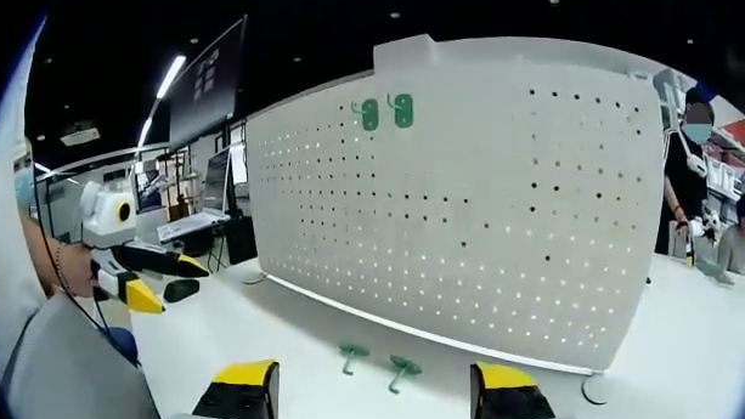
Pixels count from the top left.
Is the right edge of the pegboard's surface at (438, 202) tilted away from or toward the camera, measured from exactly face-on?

toward

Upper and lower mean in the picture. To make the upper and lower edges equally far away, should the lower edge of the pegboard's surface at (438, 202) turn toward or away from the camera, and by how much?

turn it toward the camera by 8°

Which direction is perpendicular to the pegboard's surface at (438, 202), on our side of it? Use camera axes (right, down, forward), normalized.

(-0.56, 0.16, -0.81)

